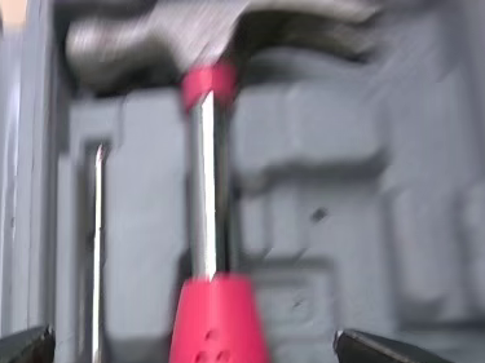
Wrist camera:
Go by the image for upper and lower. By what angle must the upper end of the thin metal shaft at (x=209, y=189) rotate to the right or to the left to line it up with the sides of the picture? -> Turn it to the right by 2°.
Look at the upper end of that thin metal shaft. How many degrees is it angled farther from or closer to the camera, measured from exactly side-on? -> Farther from the camera by 22°.
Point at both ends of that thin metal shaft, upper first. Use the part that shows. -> (x=206, y=93) and (x=212, y=278)
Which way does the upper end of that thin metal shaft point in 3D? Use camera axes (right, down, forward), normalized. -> (-0.06, -0.93, 0.37)
